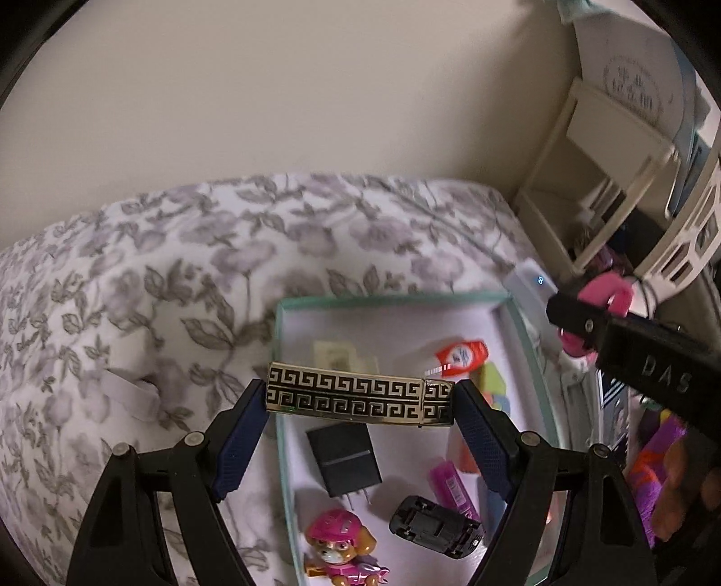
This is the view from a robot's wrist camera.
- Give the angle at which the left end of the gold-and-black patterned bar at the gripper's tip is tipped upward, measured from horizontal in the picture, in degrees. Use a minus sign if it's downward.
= 7
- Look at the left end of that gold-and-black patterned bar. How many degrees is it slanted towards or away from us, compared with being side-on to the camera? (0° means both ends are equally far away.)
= 5 degrees towards
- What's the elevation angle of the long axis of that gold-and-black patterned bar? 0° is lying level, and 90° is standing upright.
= 2 degrees
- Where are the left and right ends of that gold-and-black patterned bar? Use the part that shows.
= [266, 384] and [453, 407]
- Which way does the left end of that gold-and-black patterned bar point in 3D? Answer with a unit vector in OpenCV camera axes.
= (-0.99, -0.14, -0.03)
